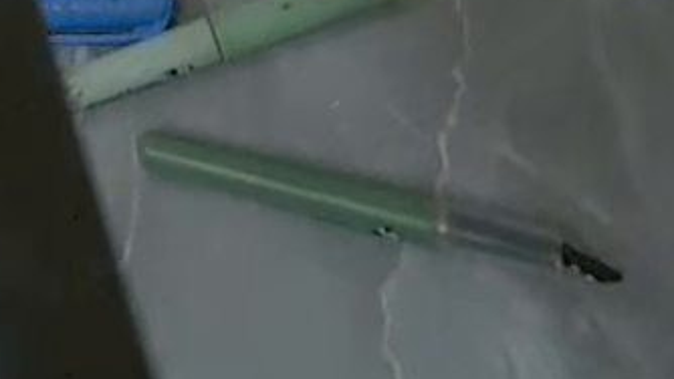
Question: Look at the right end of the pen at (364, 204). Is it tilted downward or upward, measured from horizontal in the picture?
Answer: Down.

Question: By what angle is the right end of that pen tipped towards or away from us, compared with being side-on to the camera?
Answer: Towards by 8°.

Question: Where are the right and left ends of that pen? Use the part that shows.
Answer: (620, 266) and (137, 148)

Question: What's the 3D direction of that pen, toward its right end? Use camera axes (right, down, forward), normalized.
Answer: x=0.98, y=0.11, z=-0.15

